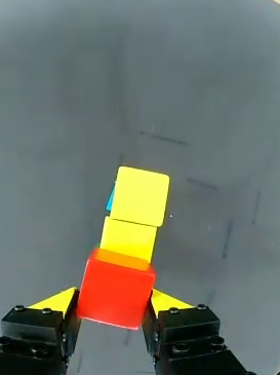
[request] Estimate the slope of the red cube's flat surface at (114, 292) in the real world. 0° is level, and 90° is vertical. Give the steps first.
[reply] Normal (right, down, forward): (0.10, -0.13, -0.99)
Up: (0.12, -0.10, -0.99)
Result: 2 degrees
